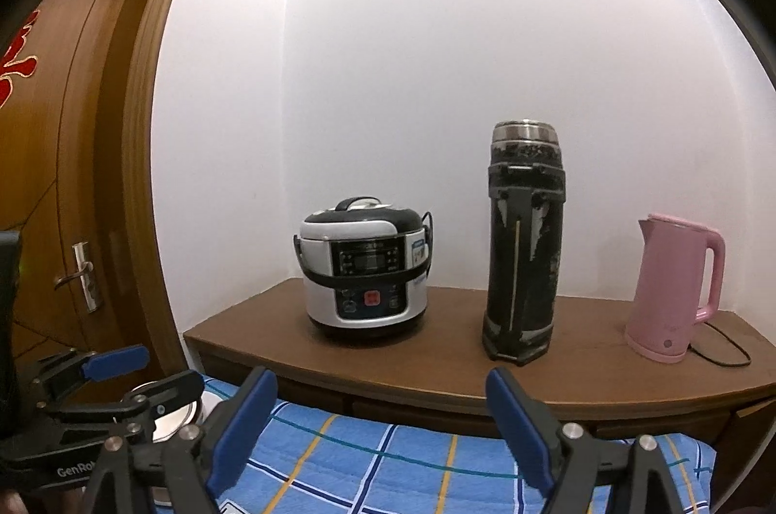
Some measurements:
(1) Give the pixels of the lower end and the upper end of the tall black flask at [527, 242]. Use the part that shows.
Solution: [511, 364] and [525, 120]
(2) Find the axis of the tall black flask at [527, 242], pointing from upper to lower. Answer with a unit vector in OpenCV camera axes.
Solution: x=0.02, y=0.98, z=0.19
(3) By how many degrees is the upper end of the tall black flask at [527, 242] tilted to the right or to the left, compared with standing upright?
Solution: 1° left
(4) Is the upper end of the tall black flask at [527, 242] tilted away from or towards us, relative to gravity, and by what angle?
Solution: 3° away
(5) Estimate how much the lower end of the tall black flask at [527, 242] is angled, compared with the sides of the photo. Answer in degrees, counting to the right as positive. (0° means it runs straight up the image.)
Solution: -3
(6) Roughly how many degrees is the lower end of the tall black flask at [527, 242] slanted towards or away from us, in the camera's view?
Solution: 8° away
